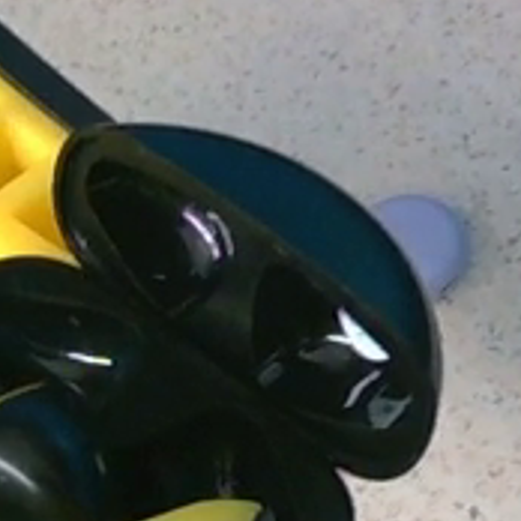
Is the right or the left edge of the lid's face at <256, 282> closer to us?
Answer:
right
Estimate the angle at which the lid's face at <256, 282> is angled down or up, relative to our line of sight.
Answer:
down by 16 deg
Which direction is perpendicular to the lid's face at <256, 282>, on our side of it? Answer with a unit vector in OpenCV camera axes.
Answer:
(-0.55, 0.22, -0.81)
